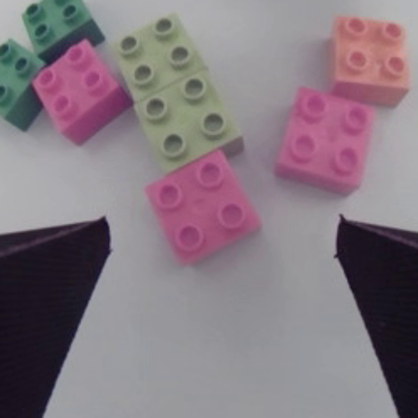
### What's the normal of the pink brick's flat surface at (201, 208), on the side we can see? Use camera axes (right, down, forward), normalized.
(-0.10, -0.10, -0.99)

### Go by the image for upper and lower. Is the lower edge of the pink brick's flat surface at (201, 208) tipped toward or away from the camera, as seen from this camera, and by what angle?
Toward by 6 degrees

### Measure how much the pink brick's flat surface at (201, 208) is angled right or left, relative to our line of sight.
Left by 7 degrees

